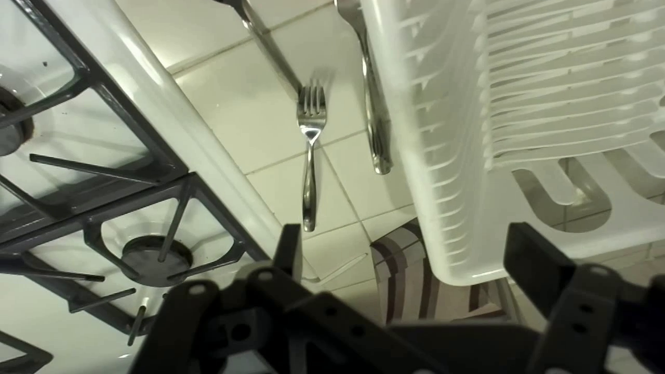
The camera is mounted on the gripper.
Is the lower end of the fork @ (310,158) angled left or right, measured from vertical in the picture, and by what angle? 1 degree left
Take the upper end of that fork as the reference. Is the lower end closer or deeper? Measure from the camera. deeper
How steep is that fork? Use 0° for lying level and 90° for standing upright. 2 degrees
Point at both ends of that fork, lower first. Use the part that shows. (308,231) and (312,83)
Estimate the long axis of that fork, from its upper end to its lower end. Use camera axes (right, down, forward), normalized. (-0.06, 0.76, 0.65)
